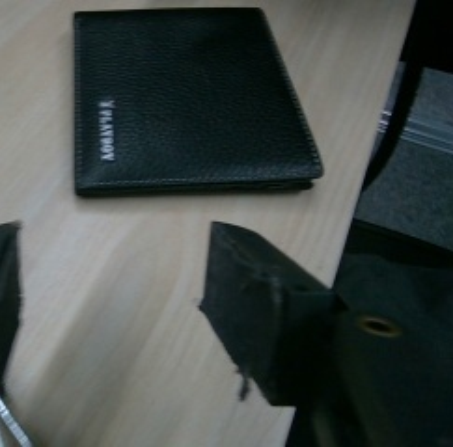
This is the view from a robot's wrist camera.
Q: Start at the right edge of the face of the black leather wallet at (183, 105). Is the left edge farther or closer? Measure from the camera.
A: Closer.
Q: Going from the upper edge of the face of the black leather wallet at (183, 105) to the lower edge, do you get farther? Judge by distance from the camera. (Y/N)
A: N
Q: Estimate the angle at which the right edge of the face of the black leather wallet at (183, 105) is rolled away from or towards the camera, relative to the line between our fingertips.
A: Towards by 1°.
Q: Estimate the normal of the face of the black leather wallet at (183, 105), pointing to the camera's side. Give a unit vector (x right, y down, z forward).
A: x=0.28, y=-0.50, z=-0.82
